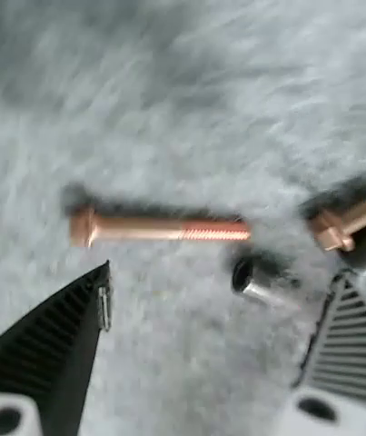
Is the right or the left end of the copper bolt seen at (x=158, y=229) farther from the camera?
the right end
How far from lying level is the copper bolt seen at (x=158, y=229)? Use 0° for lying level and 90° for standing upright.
3°
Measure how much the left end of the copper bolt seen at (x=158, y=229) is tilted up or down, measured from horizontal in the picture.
2° up
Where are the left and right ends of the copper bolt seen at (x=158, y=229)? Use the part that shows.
(x=70, y=226) and (x=250, y=232)
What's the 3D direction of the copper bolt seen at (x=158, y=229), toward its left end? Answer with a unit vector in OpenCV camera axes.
(-0.98, -0.03, -0.19)
